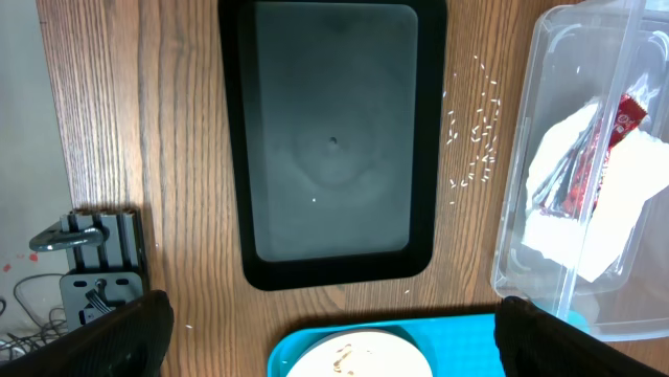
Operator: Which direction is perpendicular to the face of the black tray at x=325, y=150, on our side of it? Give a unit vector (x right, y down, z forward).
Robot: [0.17, 0.25, -0.95]
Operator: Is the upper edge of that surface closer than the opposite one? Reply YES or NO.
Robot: YES
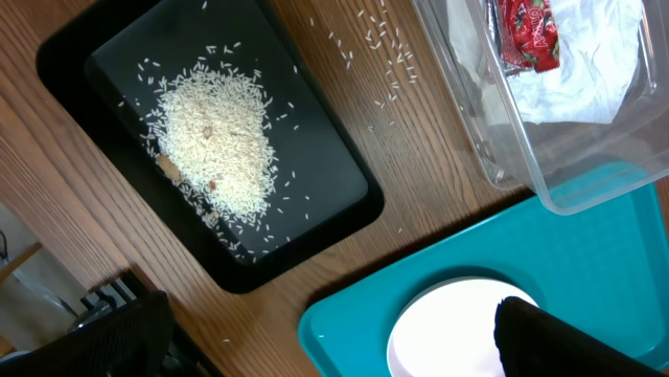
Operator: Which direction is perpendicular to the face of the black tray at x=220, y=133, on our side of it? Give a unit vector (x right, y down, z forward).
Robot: [0.05, 0.31, -0.95]
